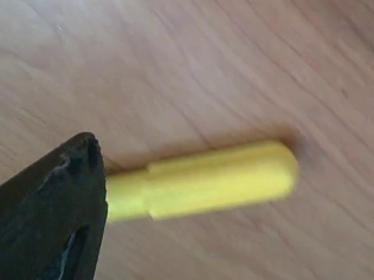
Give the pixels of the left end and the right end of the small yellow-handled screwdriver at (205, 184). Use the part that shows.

(107, 201) and (298, 166)

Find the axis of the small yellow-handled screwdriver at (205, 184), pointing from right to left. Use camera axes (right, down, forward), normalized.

(-0.93, 0.17, 0.33)

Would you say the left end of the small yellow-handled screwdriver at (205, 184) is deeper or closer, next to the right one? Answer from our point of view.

Deeper

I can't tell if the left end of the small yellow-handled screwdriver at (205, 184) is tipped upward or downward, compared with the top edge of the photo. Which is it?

Downward

